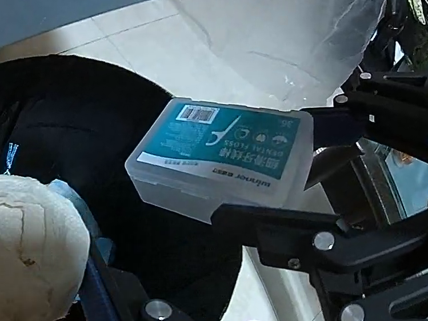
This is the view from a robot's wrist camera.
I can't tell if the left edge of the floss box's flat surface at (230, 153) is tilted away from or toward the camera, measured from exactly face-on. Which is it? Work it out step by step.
Normal (right, down, forward): x=-0.14, y=-0.70, z=-0.70
Result: away from the camera
